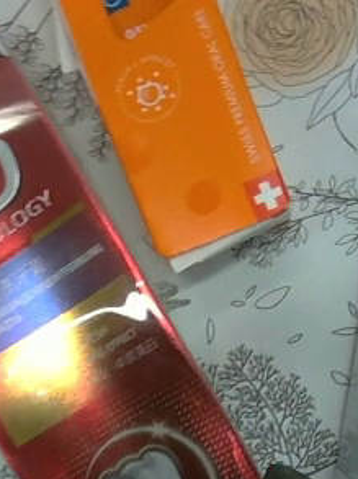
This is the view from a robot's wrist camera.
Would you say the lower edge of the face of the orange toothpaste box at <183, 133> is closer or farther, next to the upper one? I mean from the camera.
Closer
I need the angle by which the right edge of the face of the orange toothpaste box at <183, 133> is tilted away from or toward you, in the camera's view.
Toward by 1°
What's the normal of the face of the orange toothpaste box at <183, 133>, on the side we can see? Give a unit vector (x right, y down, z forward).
[-0.02, -0.15, -0.99]
